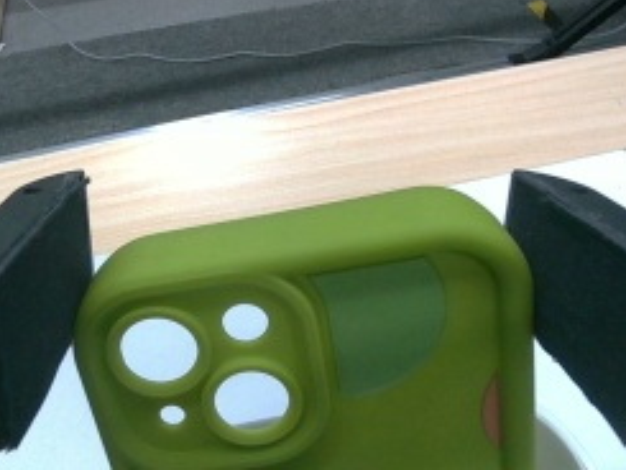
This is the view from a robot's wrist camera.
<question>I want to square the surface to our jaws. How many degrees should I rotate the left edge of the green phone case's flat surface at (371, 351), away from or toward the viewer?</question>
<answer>turn it toward the viewer by 1 degree</answer>
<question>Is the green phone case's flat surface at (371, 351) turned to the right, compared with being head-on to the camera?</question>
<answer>yes</answer>
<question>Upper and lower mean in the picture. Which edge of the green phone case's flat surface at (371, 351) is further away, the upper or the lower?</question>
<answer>the lower edge</answer>
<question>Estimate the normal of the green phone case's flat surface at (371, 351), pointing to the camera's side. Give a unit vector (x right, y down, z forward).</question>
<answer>x=0.09, y=0.34, z=-0.94</answer>
